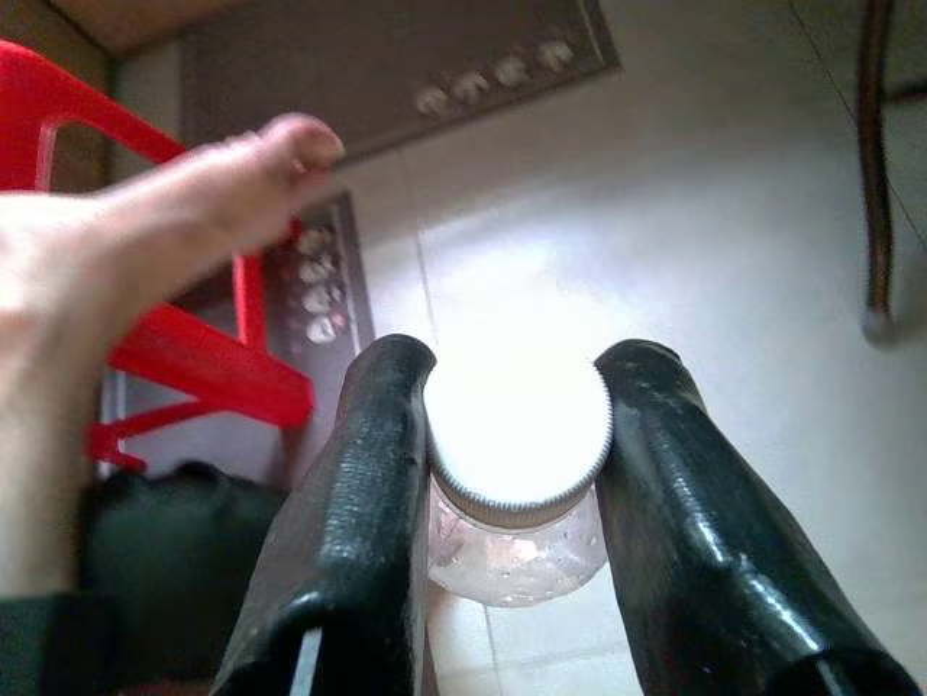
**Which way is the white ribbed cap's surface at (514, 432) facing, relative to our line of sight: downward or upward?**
Upward

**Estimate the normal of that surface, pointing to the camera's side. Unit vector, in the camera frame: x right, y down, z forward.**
(-0.08, -0.49, -0.87)

